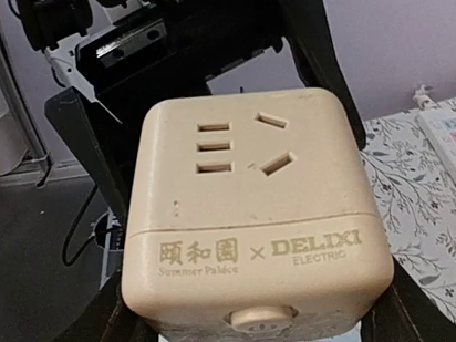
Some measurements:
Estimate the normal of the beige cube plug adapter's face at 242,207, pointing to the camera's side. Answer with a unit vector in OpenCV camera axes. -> x=-0.09, y=-0.59, z=-0.80
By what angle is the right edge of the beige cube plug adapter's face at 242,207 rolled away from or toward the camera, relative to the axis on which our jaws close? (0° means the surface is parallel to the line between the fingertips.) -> toward the camera by 1 degree
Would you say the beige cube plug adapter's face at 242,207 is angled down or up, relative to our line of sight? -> up
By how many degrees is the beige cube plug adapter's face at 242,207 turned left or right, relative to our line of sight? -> left by 4 degrees
